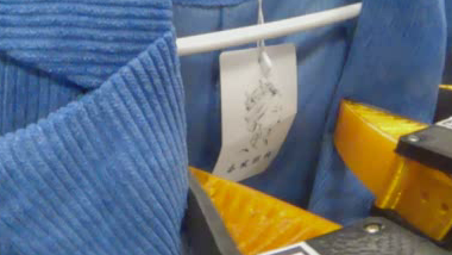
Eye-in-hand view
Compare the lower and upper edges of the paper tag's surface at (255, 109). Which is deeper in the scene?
The lower edge.

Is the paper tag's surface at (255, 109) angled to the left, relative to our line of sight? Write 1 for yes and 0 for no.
0

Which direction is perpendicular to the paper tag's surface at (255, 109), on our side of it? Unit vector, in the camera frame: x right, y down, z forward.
[0.50, 0.32, -0.80]

